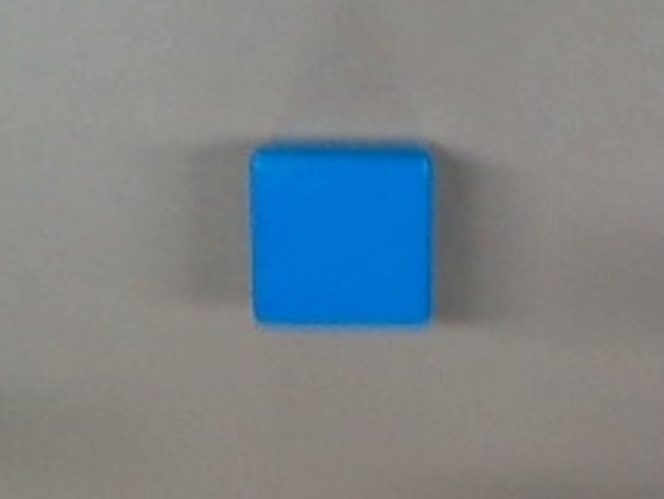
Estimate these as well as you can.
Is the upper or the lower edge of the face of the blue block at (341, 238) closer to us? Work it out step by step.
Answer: Normal (right, down, forward): (-0.03, 0.16, -0.99)
Result: Upper
